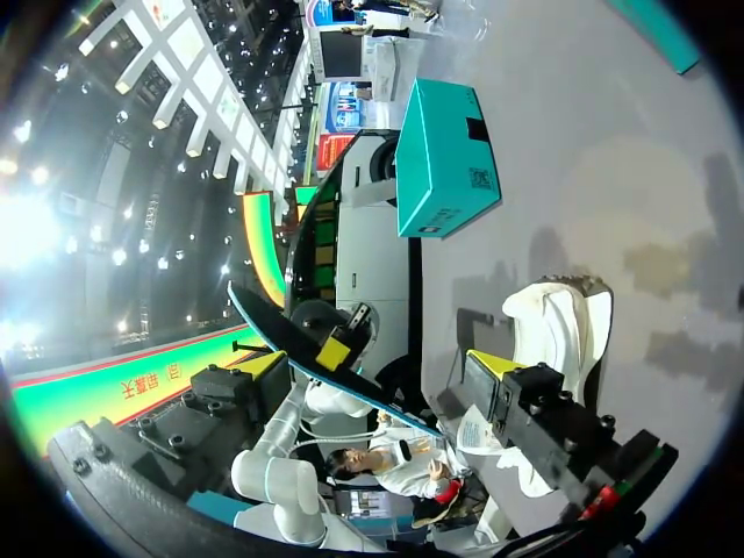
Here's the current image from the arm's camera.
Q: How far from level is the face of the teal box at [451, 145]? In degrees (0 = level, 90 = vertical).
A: 89°.
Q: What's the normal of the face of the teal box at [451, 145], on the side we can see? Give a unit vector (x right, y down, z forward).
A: [0.06, -0.05, -1.00]
